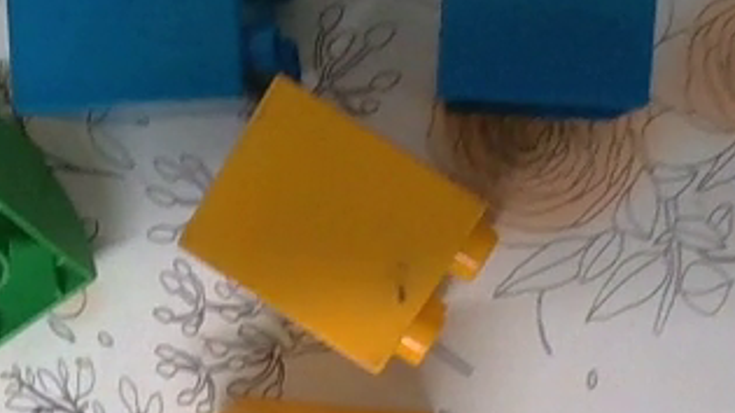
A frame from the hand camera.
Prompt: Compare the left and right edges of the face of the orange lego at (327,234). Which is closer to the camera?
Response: the right edge

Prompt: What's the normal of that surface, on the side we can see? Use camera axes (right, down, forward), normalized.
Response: [-0.10, 0.03, -0.99]

